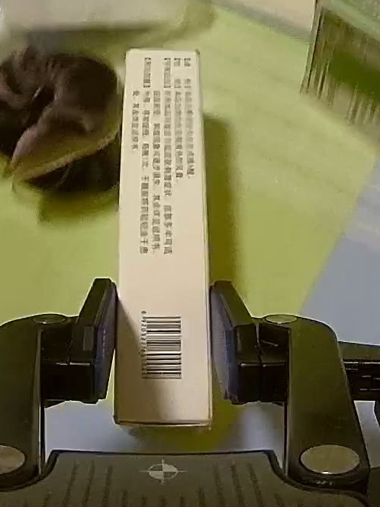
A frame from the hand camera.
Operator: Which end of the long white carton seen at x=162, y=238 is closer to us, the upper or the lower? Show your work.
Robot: Ends: upper x=160, y=49; lower x=163, y=425
Axis, lower to upper (right, down, forward): [-0.03, -0.95, 0.31]
Result: The lower end
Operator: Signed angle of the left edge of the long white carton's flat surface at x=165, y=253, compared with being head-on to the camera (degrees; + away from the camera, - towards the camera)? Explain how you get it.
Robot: Normal (right, down, forward): [0.06, -0.31, -0.95]
Result: -1
